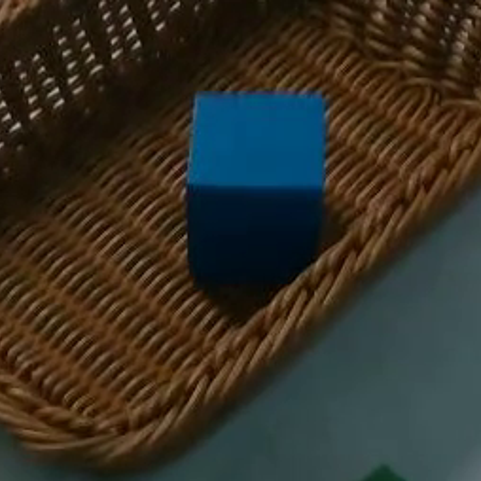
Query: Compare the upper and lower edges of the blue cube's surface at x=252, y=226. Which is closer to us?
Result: Upper
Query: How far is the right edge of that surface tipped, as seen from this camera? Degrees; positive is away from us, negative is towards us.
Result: -4
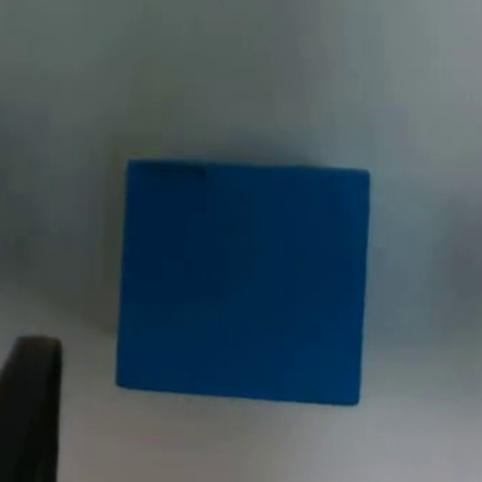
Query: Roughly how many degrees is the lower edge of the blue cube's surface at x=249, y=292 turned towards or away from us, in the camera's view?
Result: 7 degrees away
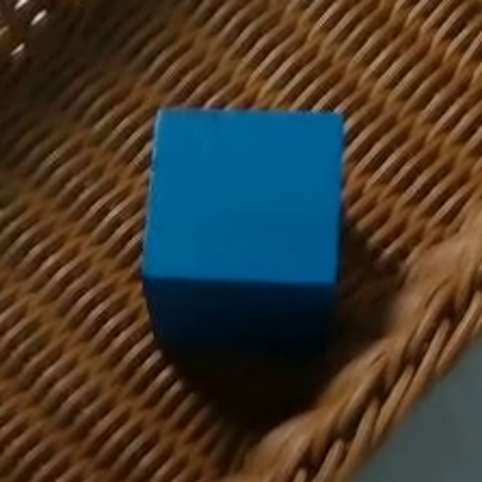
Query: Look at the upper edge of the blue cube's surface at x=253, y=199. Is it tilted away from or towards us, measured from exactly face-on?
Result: Away
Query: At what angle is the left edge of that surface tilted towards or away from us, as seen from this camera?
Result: 0 degrees
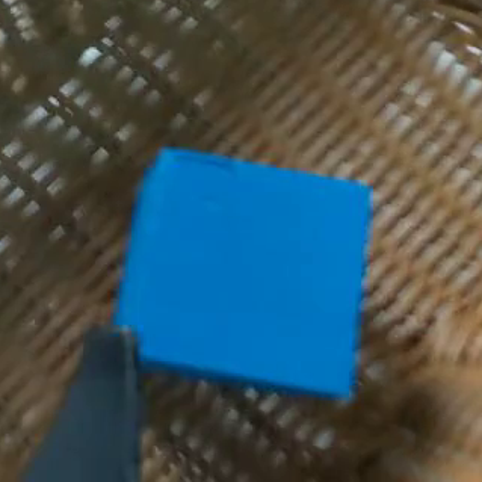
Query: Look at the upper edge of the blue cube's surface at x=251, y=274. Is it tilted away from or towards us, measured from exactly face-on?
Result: Away
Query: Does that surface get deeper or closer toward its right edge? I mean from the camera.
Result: Deeper
